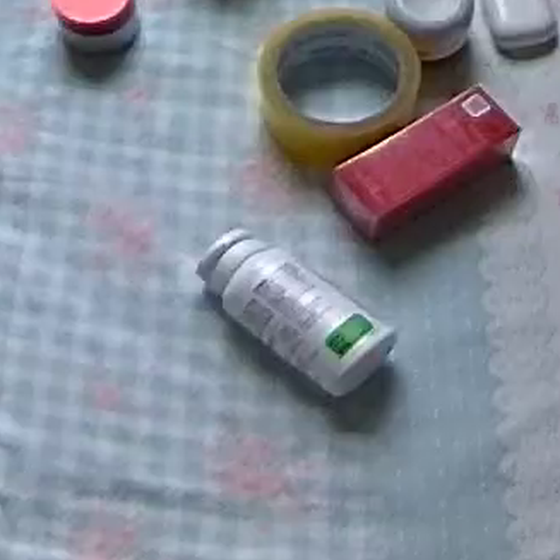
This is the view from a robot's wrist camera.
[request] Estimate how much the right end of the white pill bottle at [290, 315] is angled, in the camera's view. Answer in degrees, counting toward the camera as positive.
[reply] 20
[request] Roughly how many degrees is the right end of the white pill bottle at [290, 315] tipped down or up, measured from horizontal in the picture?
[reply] 39 degrees down
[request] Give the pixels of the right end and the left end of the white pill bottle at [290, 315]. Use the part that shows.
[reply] [373, 380] and [210, 246]
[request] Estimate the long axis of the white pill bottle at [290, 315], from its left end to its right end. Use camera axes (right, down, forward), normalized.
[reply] x=0.69, y=0.63, z=-0.36
